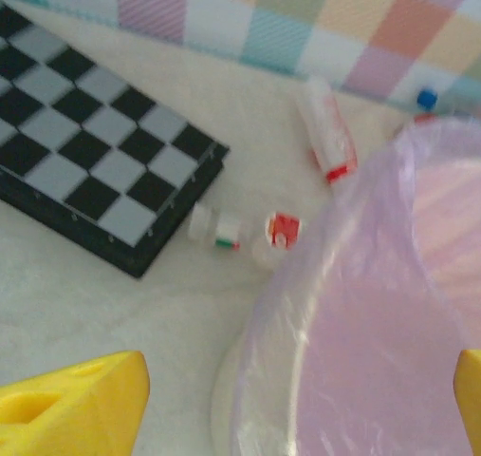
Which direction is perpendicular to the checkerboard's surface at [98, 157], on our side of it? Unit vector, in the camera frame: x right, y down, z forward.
(0.22, -0.37, -0.90)
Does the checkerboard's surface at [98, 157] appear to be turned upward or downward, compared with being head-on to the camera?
Up
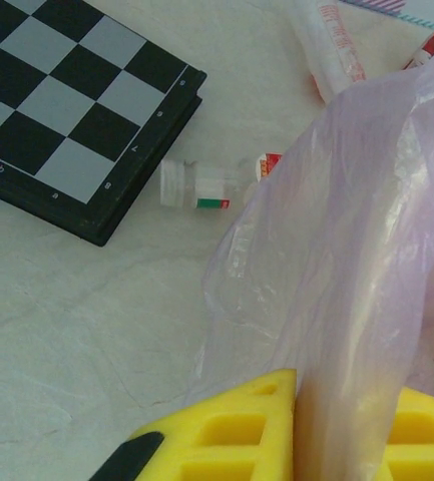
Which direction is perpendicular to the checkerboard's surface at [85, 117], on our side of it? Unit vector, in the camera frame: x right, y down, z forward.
(0.14, -0.26, -0.95)
